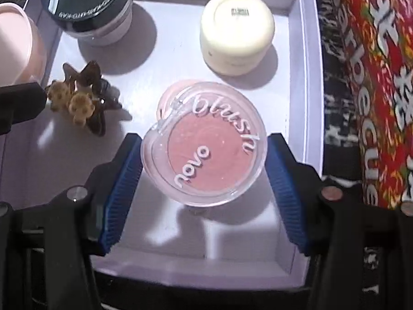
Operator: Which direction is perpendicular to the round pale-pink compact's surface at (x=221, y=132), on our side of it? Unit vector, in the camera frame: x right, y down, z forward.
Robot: x=-0.03, y=0.02, z=-1.00
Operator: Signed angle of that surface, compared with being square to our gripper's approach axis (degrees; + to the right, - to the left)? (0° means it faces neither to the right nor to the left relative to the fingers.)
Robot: -3
